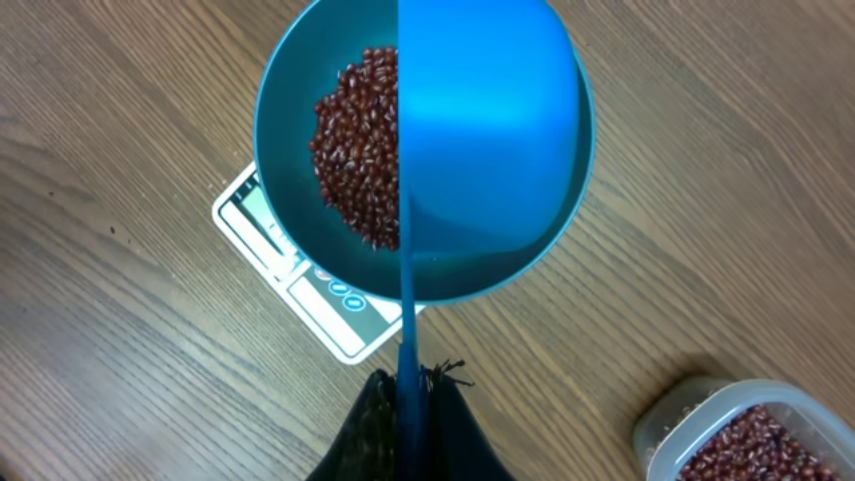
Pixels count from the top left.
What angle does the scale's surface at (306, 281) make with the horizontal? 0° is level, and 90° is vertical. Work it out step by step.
Normal (right, down, forward): [-0.10, 0.11, -0.99]
Up: [-0.02, 0.05, -1.00]
Result: 6°.

